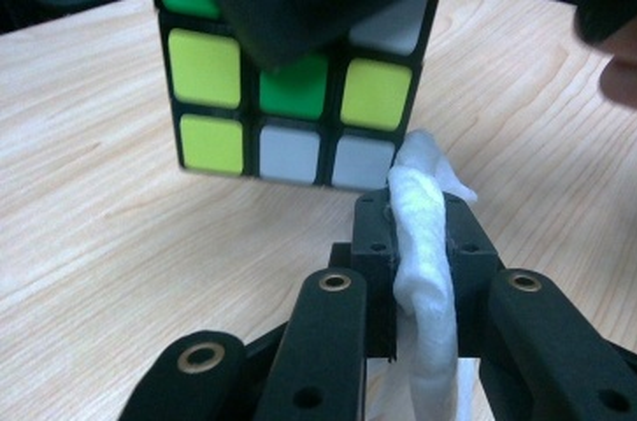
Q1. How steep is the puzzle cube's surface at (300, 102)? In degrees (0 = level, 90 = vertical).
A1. 80 deg

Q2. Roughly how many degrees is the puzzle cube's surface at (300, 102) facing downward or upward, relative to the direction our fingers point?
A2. downward by 21 deg

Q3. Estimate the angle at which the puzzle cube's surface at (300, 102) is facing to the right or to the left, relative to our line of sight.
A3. to the left by 7 deg

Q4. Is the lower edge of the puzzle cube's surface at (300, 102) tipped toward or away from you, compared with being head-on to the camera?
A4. away from me

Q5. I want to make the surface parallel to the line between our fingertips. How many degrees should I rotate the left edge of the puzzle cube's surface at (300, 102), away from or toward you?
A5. turn it away from me by 3 deg

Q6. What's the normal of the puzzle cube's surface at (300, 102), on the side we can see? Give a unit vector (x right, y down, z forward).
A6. [-0.06, 0.63, -0.78]

